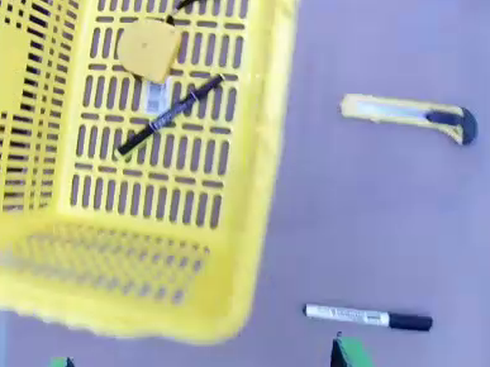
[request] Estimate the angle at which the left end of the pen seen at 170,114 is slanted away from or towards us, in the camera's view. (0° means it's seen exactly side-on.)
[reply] Away by 7°.
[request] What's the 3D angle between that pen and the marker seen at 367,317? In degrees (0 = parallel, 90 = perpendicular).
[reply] 40°.
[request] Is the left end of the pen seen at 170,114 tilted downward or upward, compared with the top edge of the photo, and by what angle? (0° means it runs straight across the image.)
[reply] Down by 36°.
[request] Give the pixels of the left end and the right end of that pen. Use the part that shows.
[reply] 118,153 and 223,76
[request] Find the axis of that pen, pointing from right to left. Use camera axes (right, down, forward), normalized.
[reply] [-0.82, 0.56, 0.07]
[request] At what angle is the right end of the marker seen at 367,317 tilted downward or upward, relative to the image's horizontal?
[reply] Down by 6°.
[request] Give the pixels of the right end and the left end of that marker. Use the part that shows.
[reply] 432,324 and 303,310
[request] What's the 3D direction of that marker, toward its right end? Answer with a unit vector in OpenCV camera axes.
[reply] [0.99, 0.10, -0.11]
